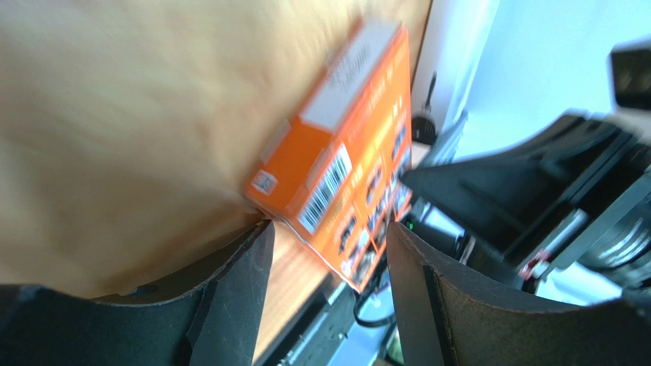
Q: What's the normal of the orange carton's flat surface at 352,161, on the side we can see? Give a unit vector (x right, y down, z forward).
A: [0.82, 0.35, -0.45]
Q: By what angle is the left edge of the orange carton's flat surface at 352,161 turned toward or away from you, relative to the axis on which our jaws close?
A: toward me by 56°
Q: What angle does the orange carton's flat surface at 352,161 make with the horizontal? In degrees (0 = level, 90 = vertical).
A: 2°
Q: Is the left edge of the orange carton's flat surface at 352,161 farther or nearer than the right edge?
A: nearer
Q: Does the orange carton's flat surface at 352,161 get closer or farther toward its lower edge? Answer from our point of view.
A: farther
